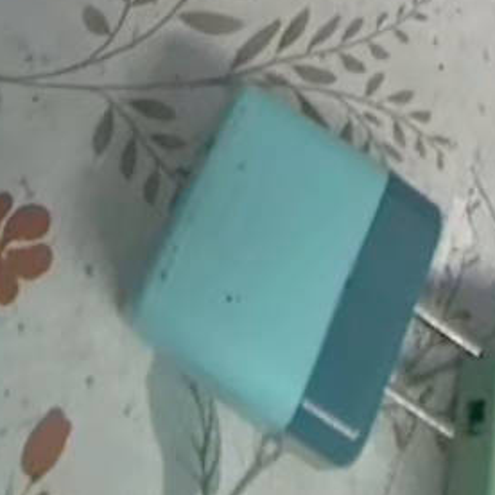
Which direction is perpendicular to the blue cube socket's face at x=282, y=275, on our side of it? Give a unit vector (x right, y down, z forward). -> x=0.15, y=-0.11, z=-0.98
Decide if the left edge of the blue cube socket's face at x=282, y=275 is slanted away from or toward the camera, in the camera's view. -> toward
